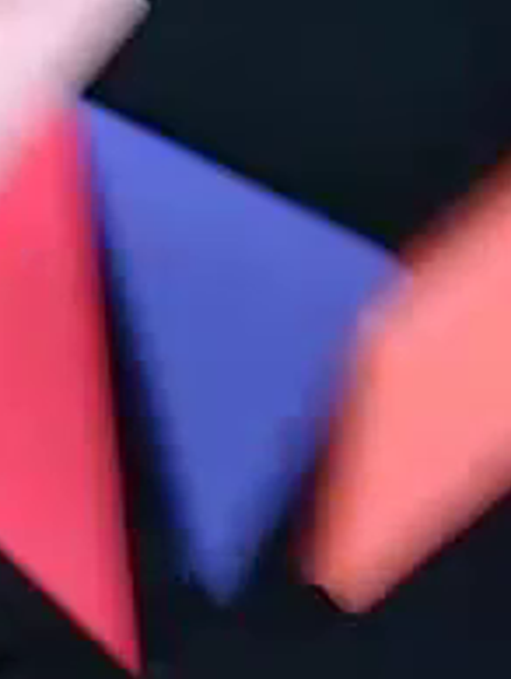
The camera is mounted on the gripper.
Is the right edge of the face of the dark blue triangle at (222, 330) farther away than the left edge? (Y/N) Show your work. Normal (right, down, forward): x=0.36, y=0.21, z=-0.91
Result: Y
